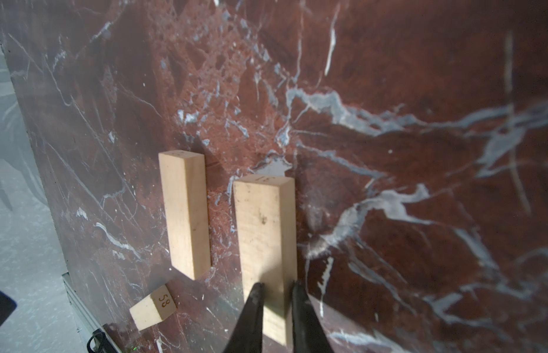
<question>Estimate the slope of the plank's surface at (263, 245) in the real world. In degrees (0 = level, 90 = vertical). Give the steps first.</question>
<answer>Normal (right, down, forward): (-0.51, 0.21, -0.83)
Up: (-0.53, 0.22, -0.82)
Result: 1°</answer>
